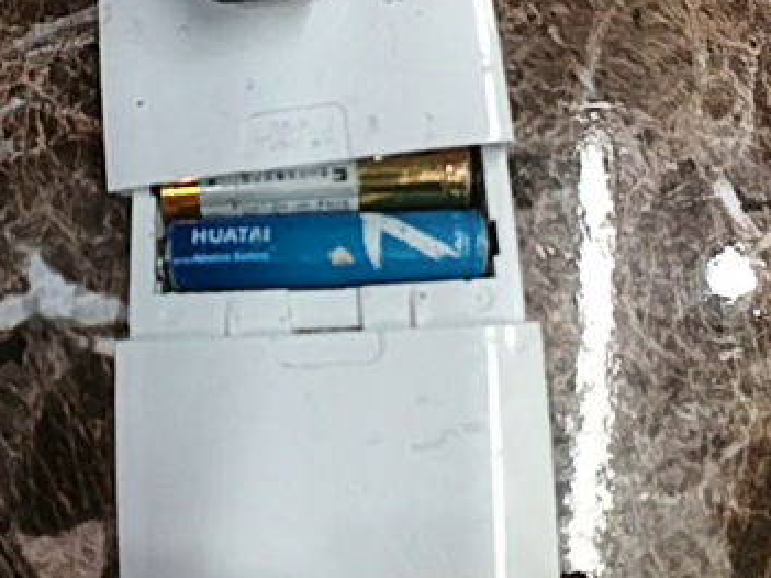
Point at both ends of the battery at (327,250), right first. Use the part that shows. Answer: (488,240) and (165,259)
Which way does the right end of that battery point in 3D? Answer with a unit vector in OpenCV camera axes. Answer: [1.00, -0.06, 0.02]
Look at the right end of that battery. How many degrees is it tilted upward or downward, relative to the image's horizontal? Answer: 3 deg up.
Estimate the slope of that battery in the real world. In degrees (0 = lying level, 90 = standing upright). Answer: 2 deg.
